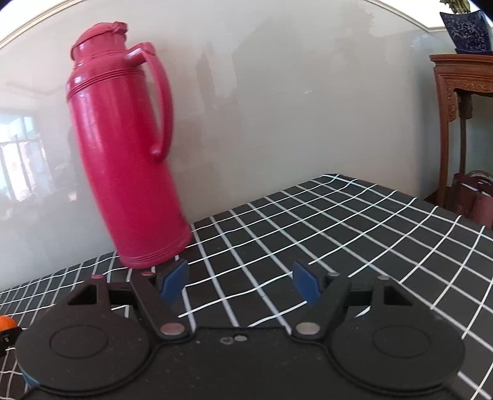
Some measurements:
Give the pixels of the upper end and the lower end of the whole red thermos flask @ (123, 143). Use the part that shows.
(110, 20) and (158, 264)
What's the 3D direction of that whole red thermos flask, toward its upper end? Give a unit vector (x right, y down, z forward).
x=-0.15, y=-0.94, z=-0.31
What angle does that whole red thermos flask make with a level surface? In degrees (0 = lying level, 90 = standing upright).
85°
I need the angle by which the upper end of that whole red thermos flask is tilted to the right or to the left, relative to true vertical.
5° to the right
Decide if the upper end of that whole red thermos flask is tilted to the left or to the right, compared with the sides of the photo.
to the left
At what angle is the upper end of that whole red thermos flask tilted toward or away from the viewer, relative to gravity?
1° away from the viewer
